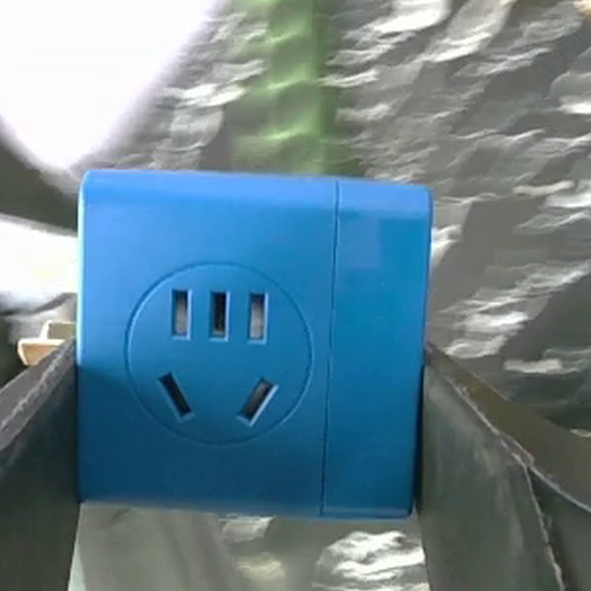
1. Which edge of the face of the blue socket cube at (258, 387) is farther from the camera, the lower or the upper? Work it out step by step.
Normal (right, down, forward): x=0.02, y=0.08, z=-1.00
Result: Lower.
